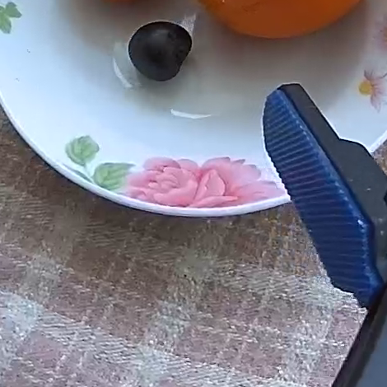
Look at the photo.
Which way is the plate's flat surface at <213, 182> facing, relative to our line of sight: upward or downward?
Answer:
Up
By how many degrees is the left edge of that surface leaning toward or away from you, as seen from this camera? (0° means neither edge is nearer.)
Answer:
2 deg away
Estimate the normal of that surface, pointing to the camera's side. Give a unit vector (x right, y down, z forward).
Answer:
x=-0.03, y=-0.76, z=-0.65
